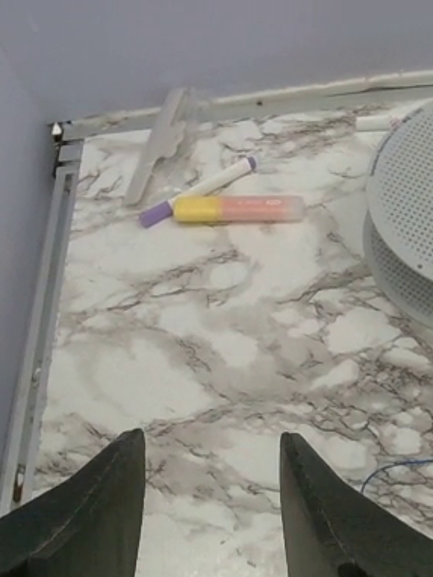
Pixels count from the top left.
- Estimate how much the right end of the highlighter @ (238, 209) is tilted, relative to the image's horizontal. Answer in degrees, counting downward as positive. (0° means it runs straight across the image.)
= -2
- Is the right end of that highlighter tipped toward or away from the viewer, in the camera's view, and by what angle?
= 6° toward
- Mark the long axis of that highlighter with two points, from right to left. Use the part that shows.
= (303, 207) and (173, 211)
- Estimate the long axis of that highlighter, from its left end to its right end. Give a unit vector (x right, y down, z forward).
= x=0.99, y=-0.02, z=-0.15
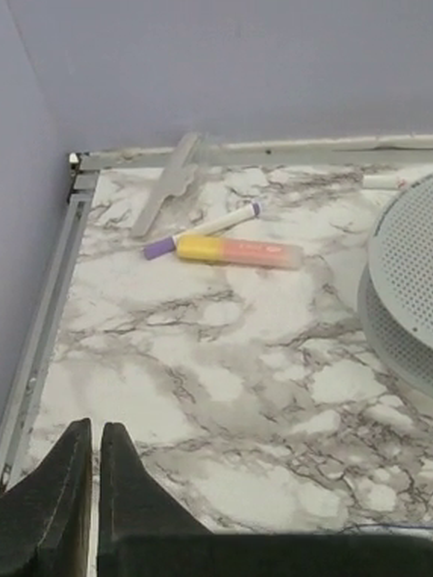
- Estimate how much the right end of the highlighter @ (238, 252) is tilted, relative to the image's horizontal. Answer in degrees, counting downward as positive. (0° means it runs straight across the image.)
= 5
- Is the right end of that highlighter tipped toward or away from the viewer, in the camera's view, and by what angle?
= 4° toward
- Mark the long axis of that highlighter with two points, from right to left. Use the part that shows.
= (302, 257) and (175, 247)
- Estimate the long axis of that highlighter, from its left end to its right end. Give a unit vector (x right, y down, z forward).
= x=0.99, y=0.10, z=-0.10
